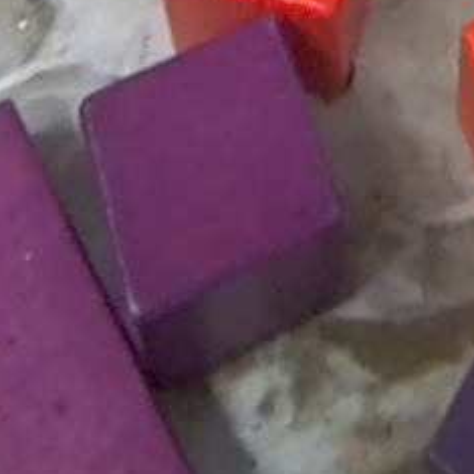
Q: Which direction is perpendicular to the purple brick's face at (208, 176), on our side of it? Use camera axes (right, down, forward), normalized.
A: x=-0.12, y=-0.29, z=-0.95
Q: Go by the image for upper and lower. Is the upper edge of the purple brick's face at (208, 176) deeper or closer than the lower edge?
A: Deeper
